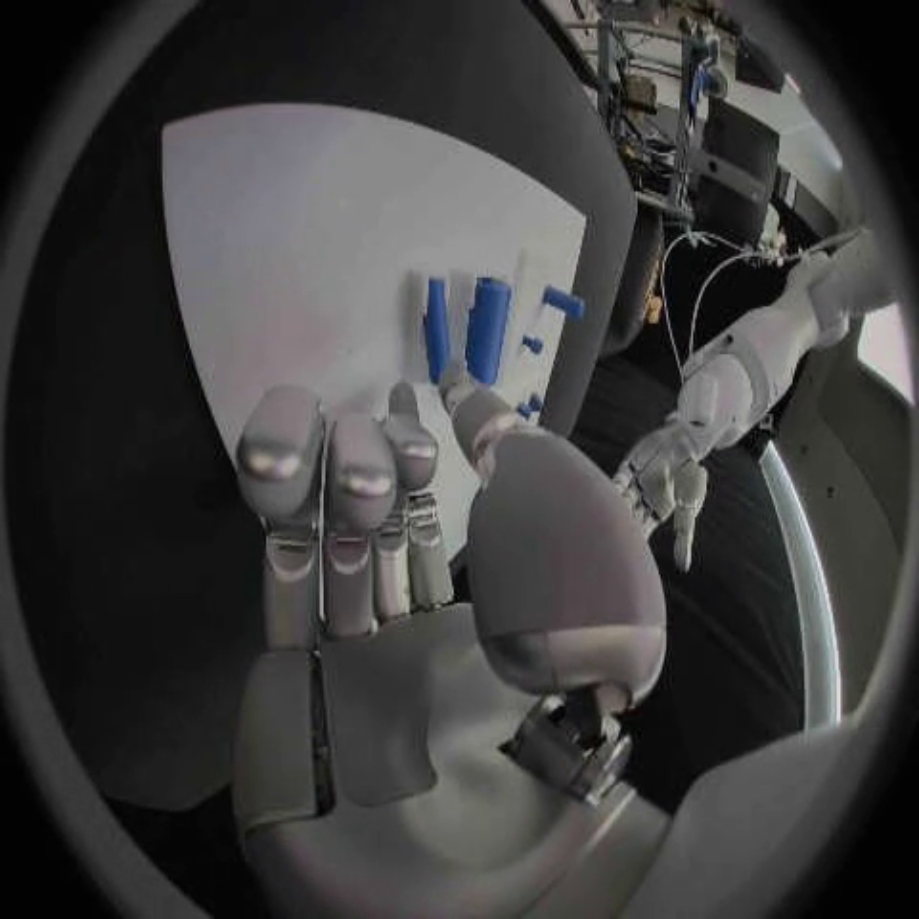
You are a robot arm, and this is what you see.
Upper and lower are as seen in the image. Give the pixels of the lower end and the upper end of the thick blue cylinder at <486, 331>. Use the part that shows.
<481, 383> and <492, 279>
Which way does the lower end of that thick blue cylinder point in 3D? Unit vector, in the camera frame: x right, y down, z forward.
x=-0.07, y=0.70, z=0.71
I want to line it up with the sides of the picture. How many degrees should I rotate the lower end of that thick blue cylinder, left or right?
Turn it right by 6 deg.
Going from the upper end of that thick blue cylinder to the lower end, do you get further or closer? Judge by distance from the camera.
Further.
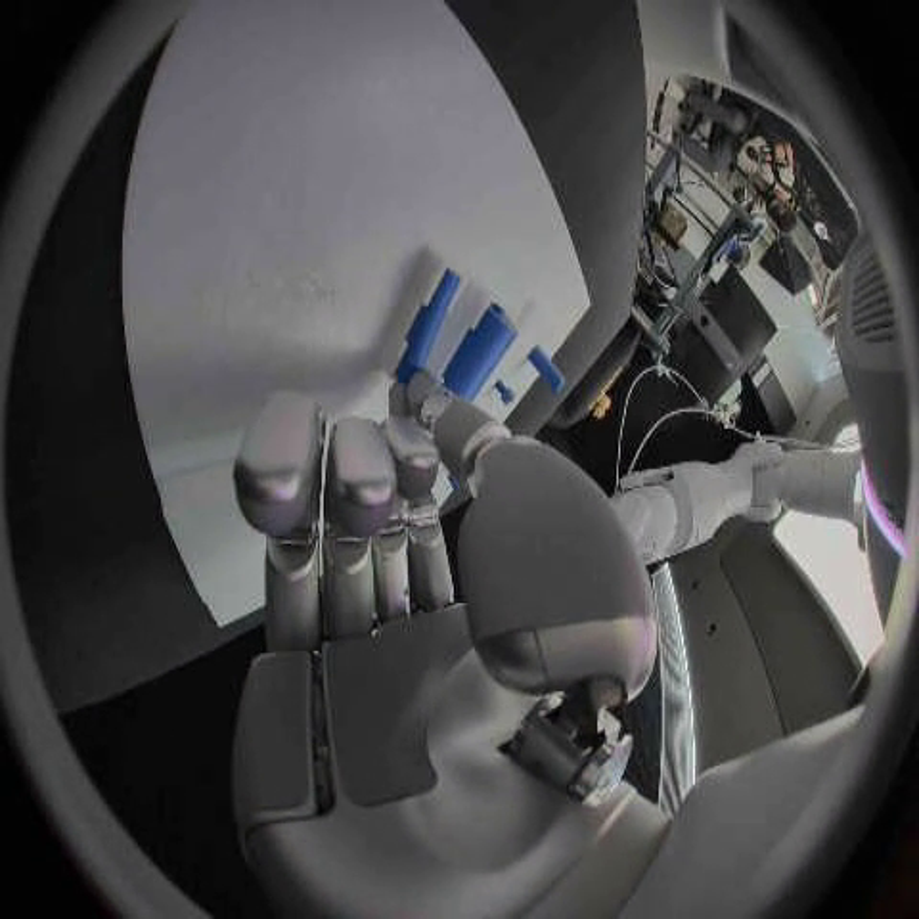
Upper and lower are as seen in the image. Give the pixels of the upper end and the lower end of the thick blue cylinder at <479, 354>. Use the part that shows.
<505, 314> and <453, 393>
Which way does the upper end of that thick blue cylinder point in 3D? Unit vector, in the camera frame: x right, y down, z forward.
x=0.58, y=-0.60, z=-0.55
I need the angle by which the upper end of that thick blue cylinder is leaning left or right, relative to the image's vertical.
Right by 33 deg.
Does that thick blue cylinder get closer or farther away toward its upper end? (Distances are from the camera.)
Closer.
